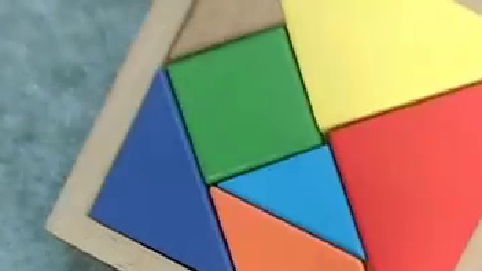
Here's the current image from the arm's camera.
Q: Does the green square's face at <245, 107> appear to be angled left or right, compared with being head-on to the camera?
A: left
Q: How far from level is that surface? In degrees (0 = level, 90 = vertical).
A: 1°
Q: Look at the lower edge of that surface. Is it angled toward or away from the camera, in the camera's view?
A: toward the camera
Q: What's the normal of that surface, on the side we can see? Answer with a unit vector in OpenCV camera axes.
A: [-0.31, -0.27, -0.91]
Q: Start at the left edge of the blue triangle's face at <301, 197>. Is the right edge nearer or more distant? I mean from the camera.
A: nearer
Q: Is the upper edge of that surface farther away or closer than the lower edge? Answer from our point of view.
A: farther away
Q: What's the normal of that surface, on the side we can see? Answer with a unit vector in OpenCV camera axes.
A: [-0.31, -0.24, -0.92]
